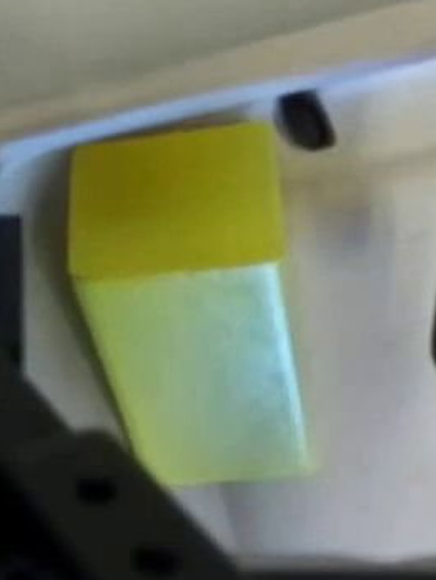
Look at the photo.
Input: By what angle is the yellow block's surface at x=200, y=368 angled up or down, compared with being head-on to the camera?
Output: 41° down
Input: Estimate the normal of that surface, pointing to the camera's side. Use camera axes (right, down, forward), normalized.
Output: x=-0.06, y=0.61, z=-0.79
